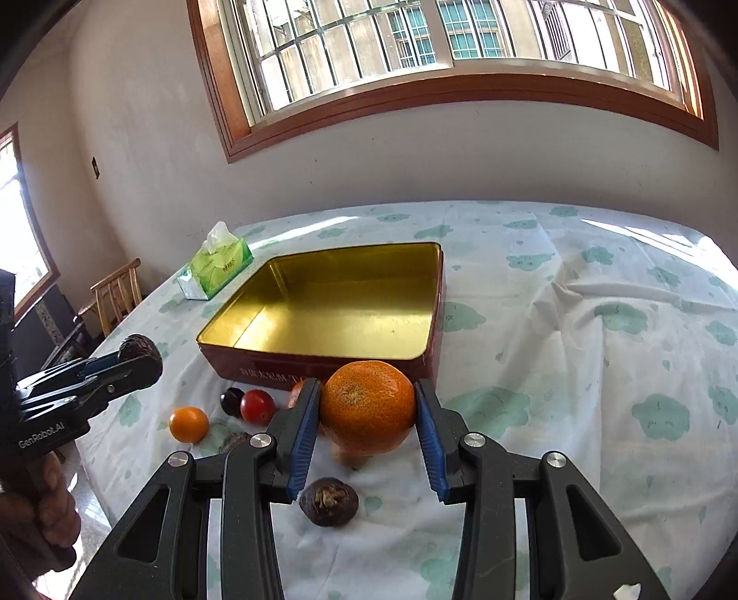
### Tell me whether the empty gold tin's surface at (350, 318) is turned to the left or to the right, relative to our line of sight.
left

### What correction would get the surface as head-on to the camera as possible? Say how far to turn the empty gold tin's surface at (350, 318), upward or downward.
turn it 51° down

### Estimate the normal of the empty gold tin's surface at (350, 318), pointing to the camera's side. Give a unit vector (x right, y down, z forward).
[-0.22, -0.79, -0.57]

